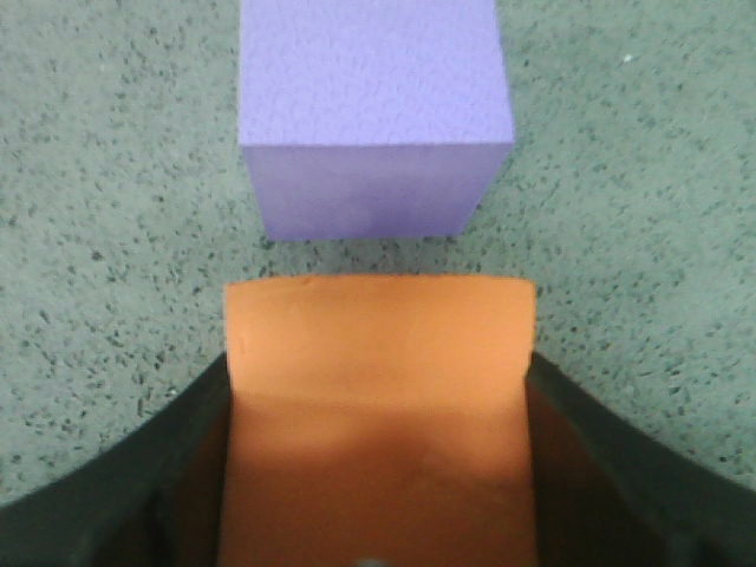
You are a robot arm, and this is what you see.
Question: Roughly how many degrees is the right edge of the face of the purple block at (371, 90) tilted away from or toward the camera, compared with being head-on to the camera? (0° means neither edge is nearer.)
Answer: Away by 4 deg.

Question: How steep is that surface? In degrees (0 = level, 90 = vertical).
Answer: 1 deg.

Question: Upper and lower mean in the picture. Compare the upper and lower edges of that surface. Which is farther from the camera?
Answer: Upper.

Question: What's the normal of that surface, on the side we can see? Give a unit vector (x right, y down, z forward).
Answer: x=0.06, y=-0.31, z=-0.95

